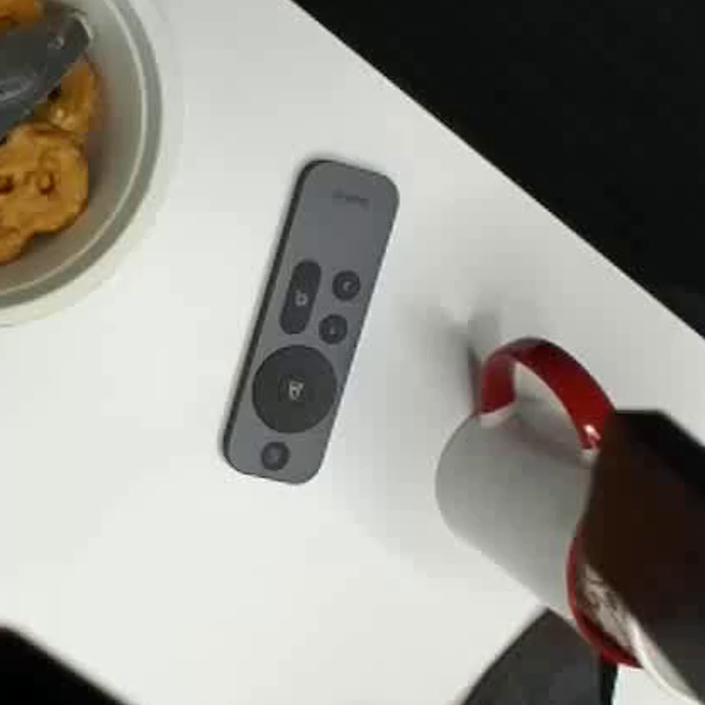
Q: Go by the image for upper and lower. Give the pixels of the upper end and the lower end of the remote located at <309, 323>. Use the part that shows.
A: <352, 162> and <267, 481>
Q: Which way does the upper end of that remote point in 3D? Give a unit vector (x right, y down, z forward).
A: x=0.26, y=-0.96, z=-0.09
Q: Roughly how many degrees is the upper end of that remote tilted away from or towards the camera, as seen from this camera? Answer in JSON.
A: {"direction": "towards", "degrees": 4}
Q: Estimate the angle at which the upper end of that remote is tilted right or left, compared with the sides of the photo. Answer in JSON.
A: {"direction": "right", "degrees": 15}
